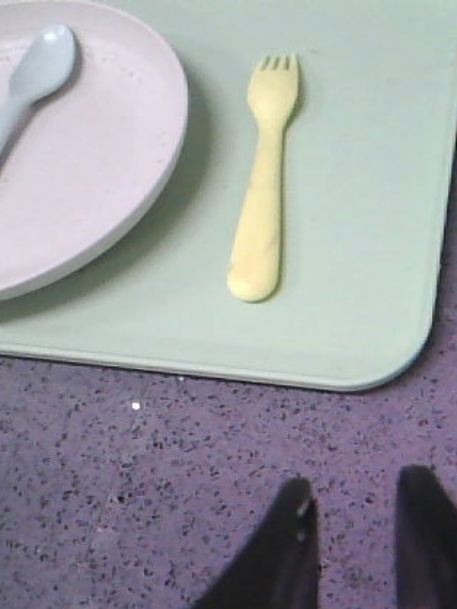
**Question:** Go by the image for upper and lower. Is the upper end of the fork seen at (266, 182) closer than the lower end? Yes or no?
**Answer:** No

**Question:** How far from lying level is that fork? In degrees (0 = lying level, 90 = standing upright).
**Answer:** 0°

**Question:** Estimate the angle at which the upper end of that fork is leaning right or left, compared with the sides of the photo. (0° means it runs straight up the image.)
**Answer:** Right by 6°

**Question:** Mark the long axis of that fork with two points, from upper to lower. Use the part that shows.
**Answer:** (280, 53) and (252, 302)

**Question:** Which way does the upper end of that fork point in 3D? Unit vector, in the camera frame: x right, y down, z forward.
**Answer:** (0.12, -0.85, 0.52)

